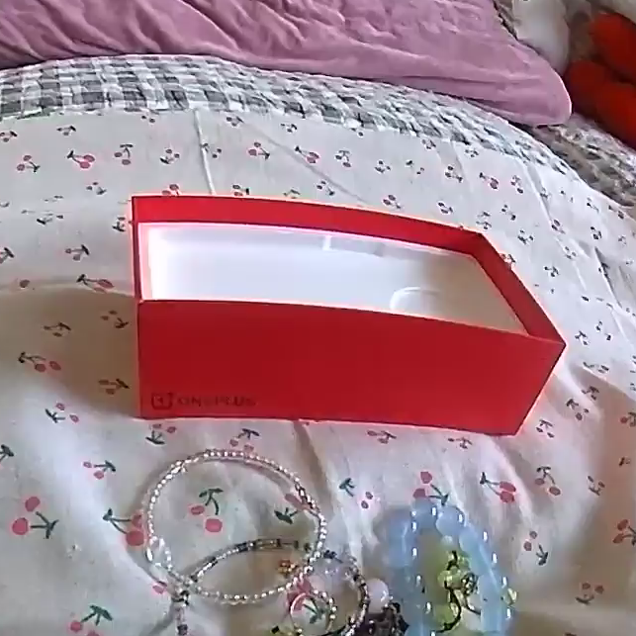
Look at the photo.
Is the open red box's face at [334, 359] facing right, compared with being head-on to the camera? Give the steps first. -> Normal (right, down, forward): (0.22, 0.57, -0.79)
Result: yep
